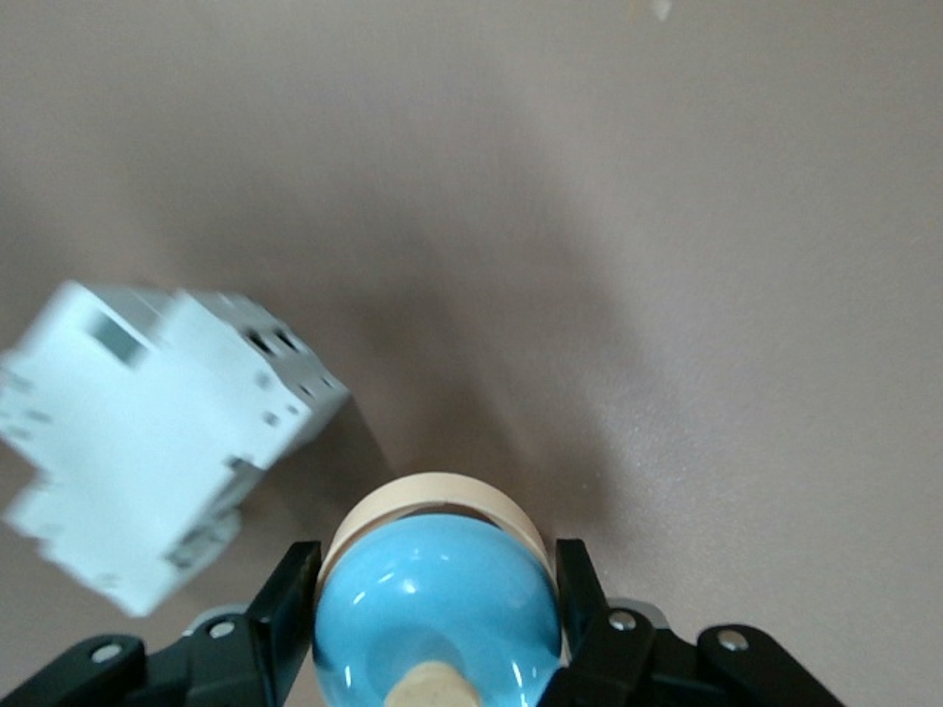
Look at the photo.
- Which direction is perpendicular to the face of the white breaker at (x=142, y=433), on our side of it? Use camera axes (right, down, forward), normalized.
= [-0.06, 0.06, -1.00]
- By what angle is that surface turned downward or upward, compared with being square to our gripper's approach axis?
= upward by 3 degrees
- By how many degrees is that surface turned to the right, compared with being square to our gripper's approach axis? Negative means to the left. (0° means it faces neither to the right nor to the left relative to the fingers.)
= -4
